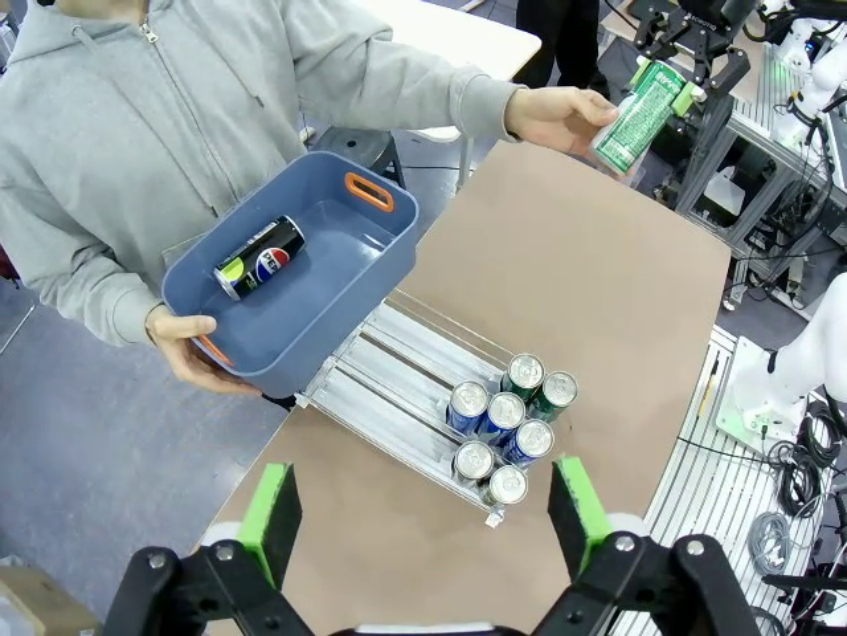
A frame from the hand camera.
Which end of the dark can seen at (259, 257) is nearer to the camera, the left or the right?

Left

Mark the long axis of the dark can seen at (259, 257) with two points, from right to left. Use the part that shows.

(296, 227) and (223, 289)

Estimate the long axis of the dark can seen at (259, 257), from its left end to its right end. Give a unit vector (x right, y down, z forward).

(0.68, -0.66, 0.31)

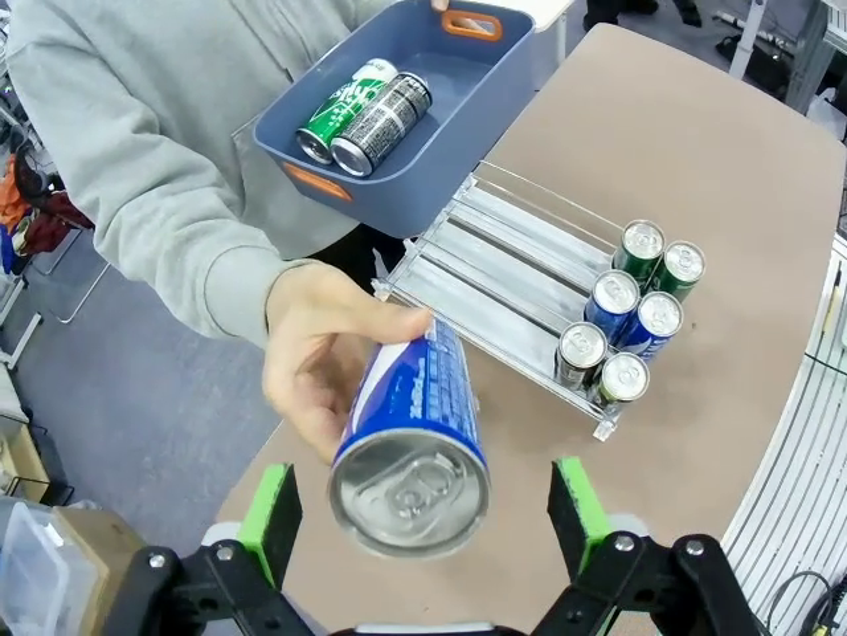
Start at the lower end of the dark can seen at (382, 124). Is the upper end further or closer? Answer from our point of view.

Further

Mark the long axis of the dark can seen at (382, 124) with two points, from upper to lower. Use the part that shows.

(422, 80) and (343, 169)

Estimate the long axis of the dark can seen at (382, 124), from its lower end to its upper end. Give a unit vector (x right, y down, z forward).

(0.55, -0.81, 0.20)

